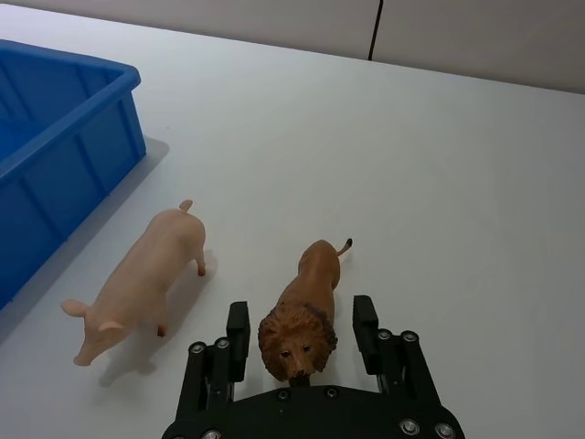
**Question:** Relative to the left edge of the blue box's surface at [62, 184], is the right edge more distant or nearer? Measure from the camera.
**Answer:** more distant

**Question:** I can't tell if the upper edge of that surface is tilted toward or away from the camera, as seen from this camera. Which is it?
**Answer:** toward

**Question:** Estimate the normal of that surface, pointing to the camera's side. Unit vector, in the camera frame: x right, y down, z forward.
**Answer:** x=0.95, y=0.29, z=-0.08

